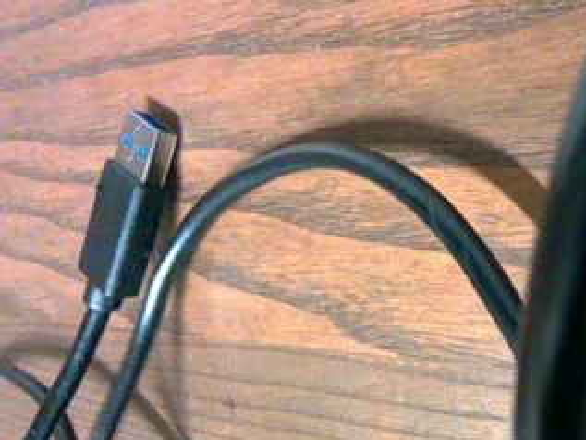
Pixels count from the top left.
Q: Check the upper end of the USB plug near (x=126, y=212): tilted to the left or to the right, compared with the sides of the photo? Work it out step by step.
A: Ends: upper (x=149, y=115); lower (x=103, y=310)
Result: to the right
